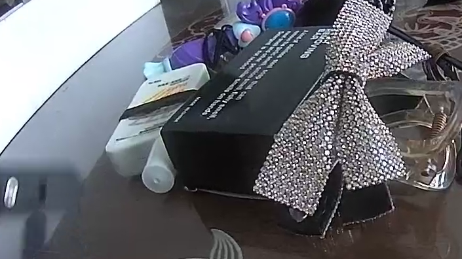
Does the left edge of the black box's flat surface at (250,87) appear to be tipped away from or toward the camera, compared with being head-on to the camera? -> away
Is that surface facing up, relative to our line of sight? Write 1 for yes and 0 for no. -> 1
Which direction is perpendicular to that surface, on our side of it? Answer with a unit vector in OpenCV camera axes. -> [-0.30, -0.81, -0.50]
